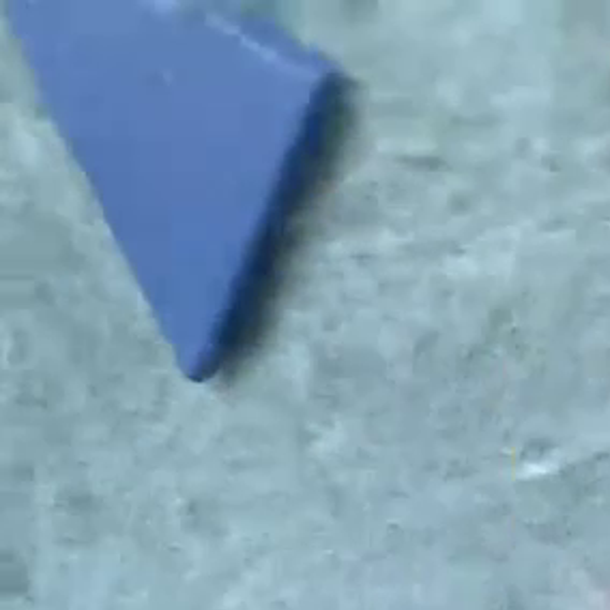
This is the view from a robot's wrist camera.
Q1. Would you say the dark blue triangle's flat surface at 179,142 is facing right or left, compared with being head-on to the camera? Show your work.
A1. Normal (right, down, forward): [-0.33, 0.34, -0.88]
Result: left

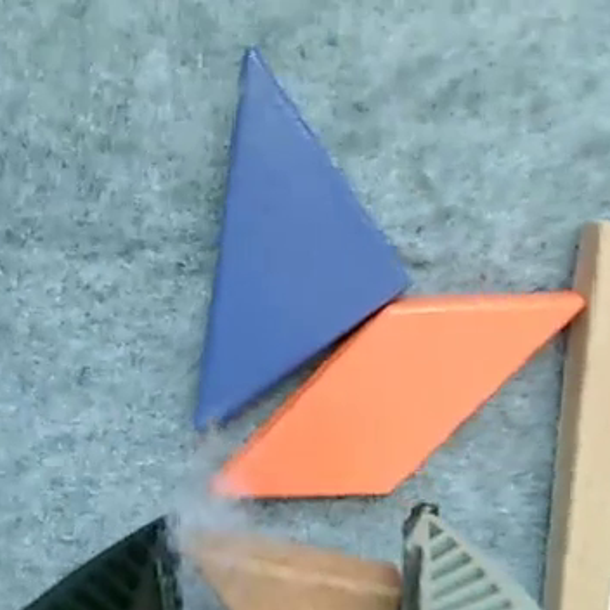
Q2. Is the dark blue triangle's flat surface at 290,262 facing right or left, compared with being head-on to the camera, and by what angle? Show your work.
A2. Normal (right, down, forward): [0.04, 0.18, -0.98]
Result: 1° right

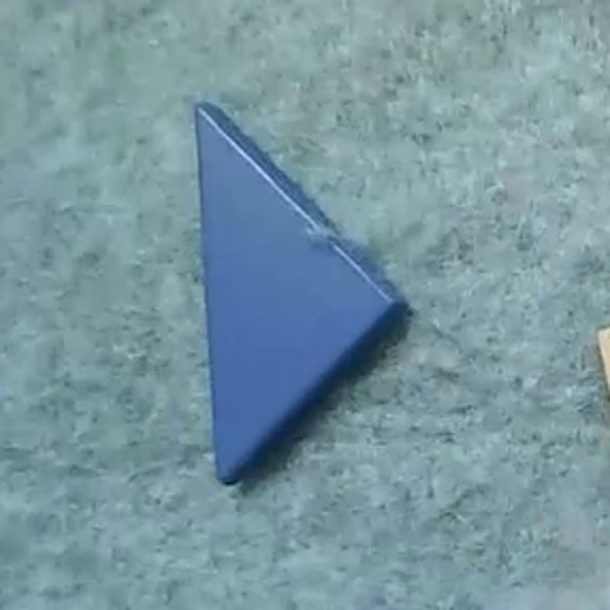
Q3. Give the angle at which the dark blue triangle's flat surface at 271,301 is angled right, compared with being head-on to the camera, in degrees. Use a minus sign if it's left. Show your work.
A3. Normal (right, down, forward): [-0.37, -0.07, -0.93]
Result: -23

